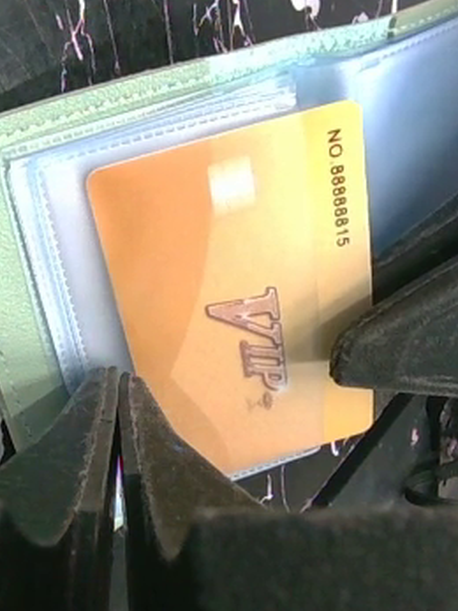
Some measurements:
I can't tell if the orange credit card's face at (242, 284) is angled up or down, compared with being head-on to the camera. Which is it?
Down
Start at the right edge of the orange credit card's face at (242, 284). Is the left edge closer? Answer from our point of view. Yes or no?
Yes
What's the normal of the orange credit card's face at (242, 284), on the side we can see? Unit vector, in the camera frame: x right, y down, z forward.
[0.27, 0.44, -0.86]
